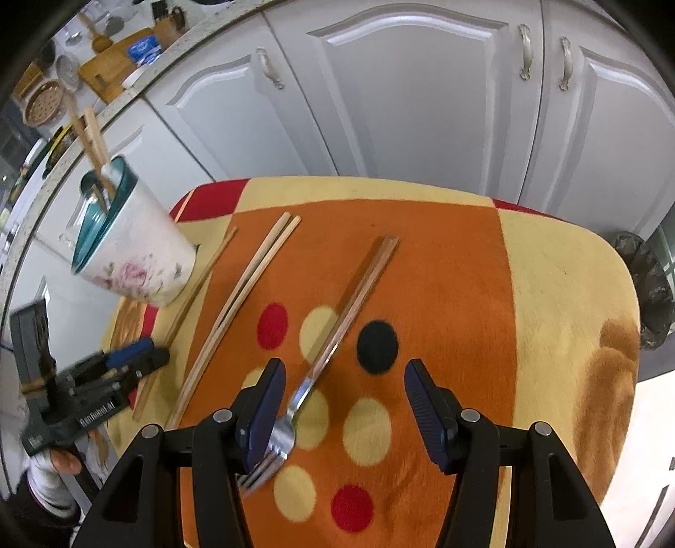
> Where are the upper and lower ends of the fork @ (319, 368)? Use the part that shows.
(390, 234) and (247, 498)
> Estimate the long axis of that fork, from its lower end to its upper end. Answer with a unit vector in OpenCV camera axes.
(0.47, -0.83, 0.30)
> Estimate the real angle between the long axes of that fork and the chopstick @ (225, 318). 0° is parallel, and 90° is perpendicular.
1 degree
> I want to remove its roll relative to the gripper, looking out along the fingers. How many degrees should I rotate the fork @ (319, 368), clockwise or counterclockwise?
turn it 31 degrees CCW
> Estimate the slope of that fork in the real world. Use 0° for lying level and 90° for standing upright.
1 degree
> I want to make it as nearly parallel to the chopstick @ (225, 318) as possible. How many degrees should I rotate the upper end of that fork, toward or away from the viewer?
turn it 1 degree away from the viewer
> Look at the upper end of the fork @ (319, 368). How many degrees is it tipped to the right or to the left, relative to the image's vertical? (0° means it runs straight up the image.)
28 degrees right
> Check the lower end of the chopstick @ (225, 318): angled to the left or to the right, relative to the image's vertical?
left
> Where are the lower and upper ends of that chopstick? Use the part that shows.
(170, 429) and (293, 213)
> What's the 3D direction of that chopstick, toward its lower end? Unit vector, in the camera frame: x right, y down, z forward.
(-0.47, 0.82, -0.31)
